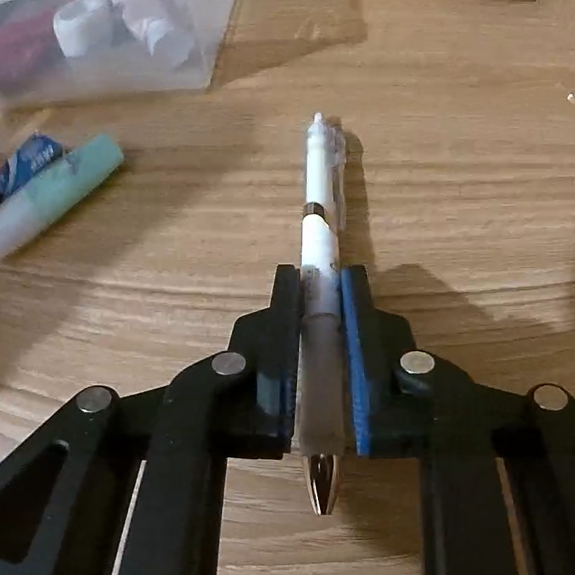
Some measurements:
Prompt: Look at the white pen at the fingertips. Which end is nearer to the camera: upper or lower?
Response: Lower.

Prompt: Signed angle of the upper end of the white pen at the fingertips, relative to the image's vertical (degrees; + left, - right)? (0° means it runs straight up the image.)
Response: 0

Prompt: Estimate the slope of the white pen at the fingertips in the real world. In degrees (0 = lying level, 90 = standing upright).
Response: 11°.

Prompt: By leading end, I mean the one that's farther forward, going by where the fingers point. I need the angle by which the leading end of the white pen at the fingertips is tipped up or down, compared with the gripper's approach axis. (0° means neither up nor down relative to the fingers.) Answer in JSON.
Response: {"direction": "up", "degrees": 24}

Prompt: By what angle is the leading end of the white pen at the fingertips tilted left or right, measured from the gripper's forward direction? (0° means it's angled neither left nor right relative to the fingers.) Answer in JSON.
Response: {"direction": "right", "degrees": 1}

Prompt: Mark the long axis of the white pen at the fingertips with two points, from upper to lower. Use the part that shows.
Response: (323, 113) and (320, 514)

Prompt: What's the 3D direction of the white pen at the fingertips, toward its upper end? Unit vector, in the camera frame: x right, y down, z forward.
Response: x=0.06, y=-0.80, z=0.59

